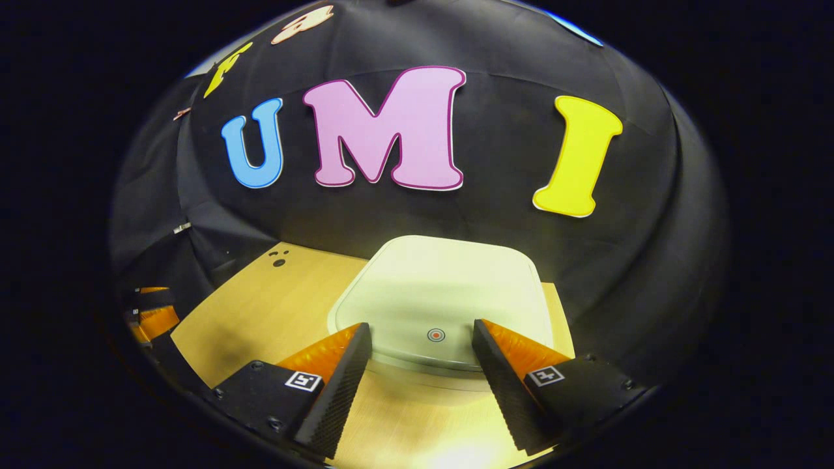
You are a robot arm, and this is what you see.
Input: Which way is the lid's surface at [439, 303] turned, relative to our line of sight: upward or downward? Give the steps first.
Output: Normal (right, down, forward): [-0.05, -0.86, -0.51]
Result: up
